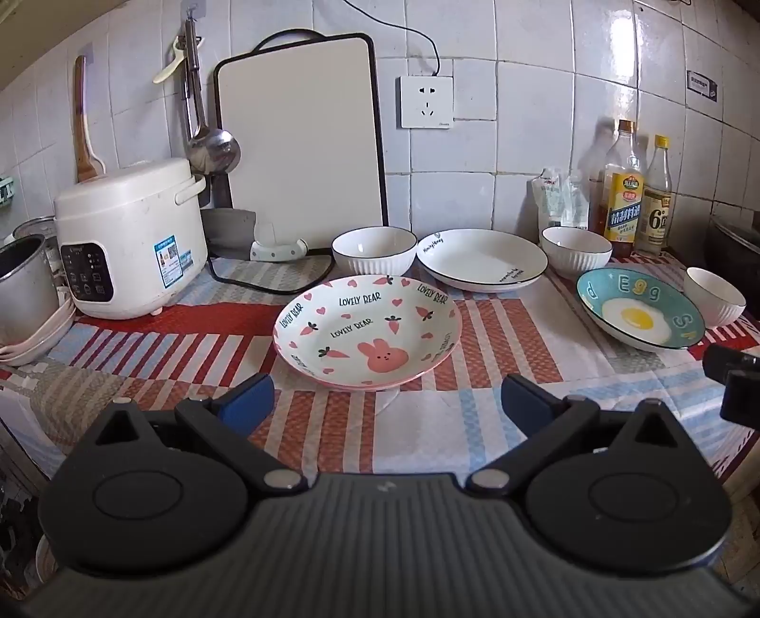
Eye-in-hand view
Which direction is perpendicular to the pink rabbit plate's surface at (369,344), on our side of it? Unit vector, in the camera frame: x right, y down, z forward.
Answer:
[-0.05, -0.84, -0.54]
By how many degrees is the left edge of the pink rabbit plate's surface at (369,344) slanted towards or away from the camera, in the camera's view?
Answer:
away from the camera by 6 degrees
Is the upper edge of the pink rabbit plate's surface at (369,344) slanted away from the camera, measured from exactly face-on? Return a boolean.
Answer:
true
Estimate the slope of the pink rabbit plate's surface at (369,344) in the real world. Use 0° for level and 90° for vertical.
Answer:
1 degree
